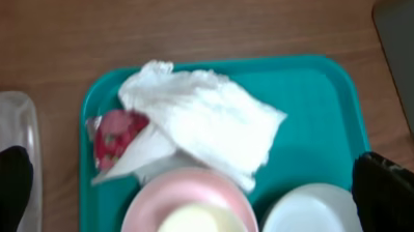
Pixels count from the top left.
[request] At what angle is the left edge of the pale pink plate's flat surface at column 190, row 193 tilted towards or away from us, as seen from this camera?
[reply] Towards us by 3 degrees
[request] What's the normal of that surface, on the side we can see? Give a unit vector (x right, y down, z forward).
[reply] (0.09, 0.01, -1.00)
